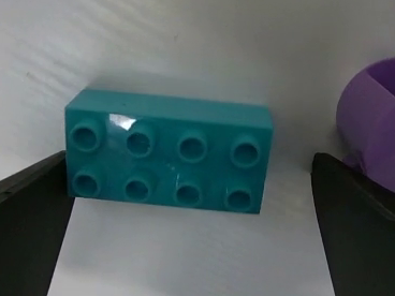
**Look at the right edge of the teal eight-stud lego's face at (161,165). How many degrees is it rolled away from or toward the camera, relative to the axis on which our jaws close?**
1° toward

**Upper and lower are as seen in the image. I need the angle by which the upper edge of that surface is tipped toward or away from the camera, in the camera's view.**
25° toward

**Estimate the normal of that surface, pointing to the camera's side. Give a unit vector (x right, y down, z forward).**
(-0.04, 0.39, -0.92)

